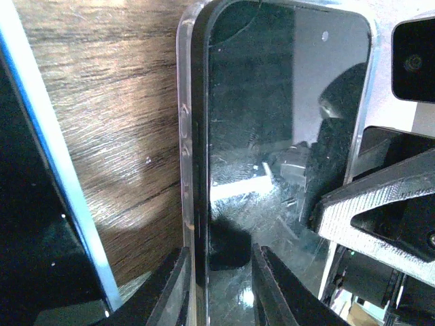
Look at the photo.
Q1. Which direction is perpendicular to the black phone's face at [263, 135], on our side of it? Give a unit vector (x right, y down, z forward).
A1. (0.52, 0.30, -0.80)

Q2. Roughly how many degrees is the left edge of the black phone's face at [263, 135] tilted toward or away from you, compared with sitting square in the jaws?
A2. Toward me by 32°.

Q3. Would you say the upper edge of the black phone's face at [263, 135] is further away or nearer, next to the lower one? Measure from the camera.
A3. Nearer.

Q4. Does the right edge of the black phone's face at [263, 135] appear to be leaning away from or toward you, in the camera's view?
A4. Away from me.

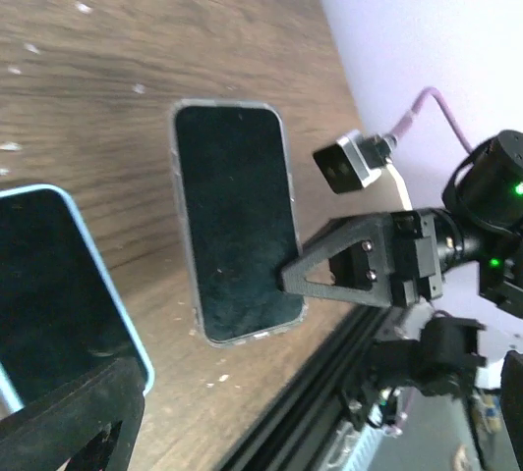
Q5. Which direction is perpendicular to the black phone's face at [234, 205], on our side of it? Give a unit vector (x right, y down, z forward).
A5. (0.42, 0.02, -0.91)

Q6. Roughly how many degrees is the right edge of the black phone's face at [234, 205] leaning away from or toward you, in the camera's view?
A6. Away from me by 21°.

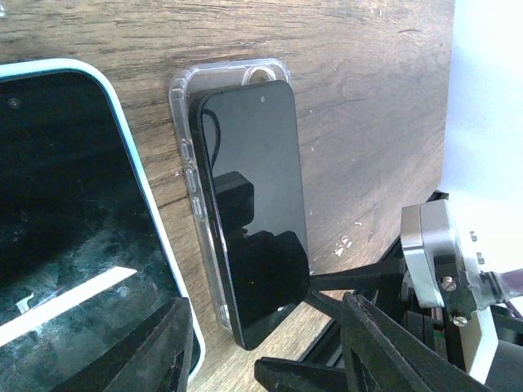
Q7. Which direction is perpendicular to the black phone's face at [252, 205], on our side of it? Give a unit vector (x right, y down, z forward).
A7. (0.76, 0.13, -0.64)

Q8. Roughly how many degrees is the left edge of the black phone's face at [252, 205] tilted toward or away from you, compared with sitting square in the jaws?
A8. Toward me by 50°.

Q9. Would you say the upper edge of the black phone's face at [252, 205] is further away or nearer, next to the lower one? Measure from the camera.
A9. Nearer.

